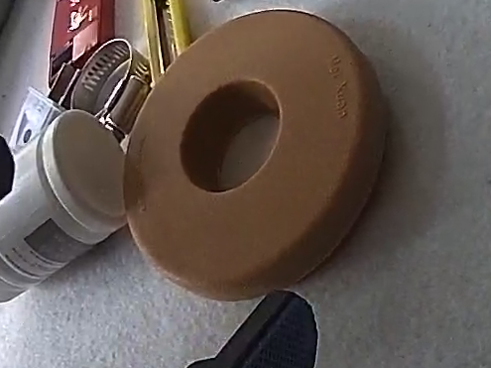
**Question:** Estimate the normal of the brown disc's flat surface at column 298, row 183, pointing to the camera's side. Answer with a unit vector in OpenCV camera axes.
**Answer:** [-0.54, -0.37, -0.76]

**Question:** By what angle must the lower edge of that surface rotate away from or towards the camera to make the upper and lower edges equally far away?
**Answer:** turn it away from the camera by 25 degrees

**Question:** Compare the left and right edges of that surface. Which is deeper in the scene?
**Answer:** left

